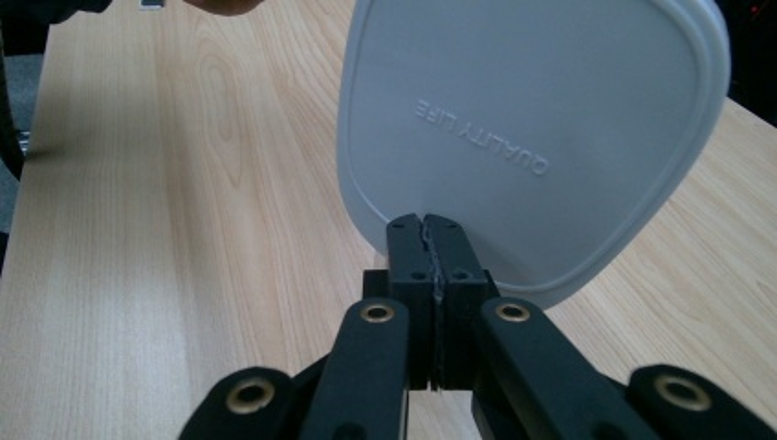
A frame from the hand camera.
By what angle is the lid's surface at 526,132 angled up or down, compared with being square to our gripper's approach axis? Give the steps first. Normal (right, down, forward): [-0.51, 0.37, -0.78]
Fingers: [-0.01, -0.31, 0.95]
Result: 8 degrees down
